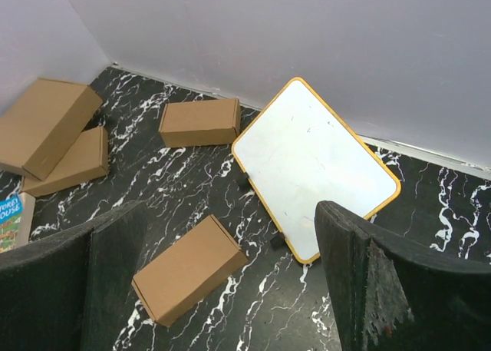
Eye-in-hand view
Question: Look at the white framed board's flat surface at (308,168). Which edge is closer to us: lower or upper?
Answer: lower

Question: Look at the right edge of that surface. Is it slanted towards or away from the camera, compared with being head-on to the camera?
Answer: towards

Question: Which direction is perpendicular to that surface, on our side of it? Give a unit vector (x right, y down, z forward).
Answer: x=-0.62, y=-0.16, z=-0.77

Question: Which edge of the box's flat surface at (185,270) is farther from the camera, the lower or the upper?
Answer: upper

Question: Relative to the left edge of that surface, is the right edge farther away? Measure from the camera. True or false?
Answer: false

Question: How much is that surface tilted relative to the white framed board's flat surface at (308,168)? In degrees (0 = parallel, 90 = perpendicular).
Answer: 34°

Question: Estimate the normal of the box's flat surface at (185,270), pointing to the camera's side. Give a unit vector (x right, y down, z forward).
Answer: x=-0.16, y=-0.51, z=-0.85

